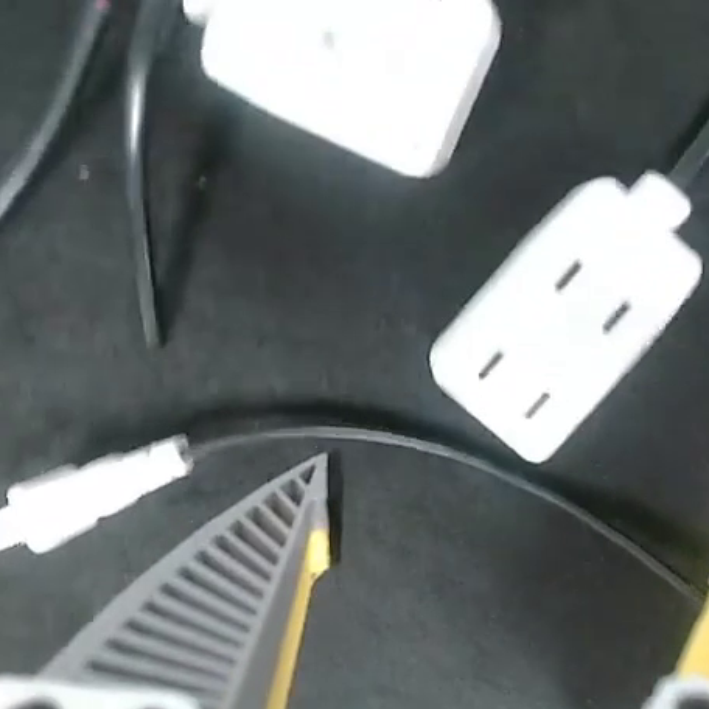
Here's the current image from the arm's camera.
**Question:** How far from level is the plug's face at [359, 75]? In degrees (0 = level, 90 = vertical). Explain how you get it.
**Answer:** Normal (right, down, forward): x=-0.21, y=0.27, z=-0.94
Up: x=-0.17, y=0.27, z=-0.95
Result: 2°

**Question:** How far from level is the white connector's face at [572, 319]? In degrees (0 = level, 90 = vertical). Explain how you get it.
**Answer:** Normal (right, down, forward): x=-0.19, y=0.13, z=-0.97
Up: x=-0.17, y=0.27, z=-0.95
Result: 8°

